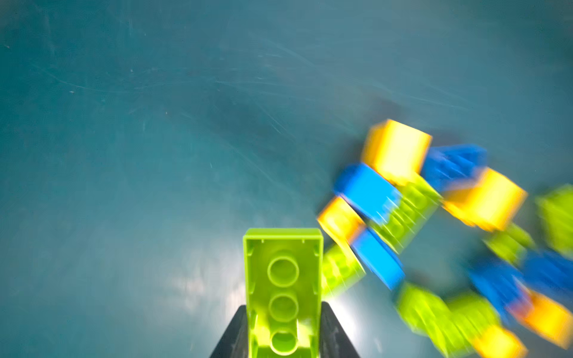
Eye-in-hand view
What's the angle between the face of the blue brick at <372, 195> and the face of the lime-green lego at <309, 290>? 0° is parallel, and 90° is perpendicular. 2 deg
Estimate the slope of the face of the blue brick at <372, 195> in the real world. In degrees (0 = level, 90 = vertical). 5 deg
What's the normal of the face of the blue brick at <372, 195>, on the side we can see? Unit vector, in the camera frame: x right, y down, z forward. [0.03, 0.02, -1.00]
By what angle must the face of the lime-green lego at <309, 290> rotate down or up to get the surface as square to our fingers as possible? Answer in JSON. {"turn": "down", "degrees": 22}
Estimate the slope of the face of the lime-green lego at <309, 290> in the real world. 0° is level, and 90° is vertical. 7 deg
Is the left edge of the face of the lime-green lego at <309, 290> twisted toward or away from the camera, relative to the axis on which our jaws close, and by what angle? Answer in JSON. {"direction": "away", "degrees": 1}
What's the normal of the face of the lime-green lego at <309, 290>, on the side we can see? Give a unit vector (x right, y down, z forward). [0.00, 0.00, -1.00]
